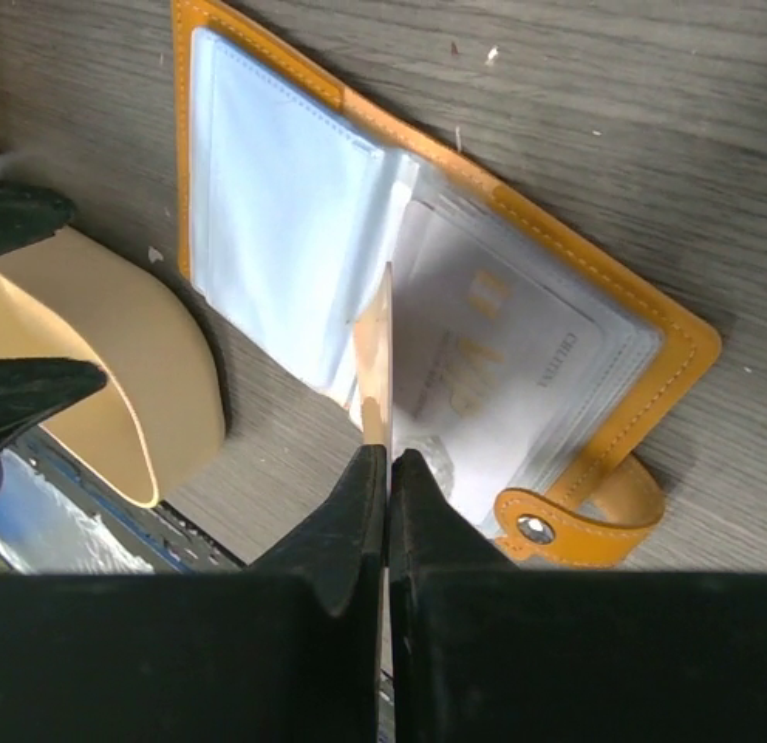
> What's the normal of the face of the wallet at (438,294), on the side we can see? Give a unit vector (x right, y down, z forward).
[-0.64, 0.48, -0.60]
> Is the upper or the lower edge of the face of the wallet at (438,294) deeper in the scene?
the lower edge
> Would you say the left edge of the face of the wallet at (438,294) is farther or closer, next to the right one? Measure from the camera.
farther
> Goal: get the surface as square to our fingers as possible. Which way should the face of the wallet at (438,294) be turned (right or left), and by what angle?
turn it 39 degrees right
